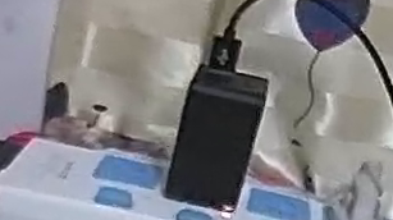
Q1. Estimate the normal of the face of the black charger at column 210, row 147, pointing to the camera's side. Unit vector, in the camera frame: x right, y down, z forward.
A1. x=-0.07, y=0.31, z=-0.95

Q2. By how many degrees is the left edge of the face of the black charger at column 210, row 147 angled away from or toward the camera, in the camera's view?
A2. 4° away.

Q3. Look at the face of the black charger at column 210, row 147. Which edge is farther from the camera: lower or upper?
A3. Lower.

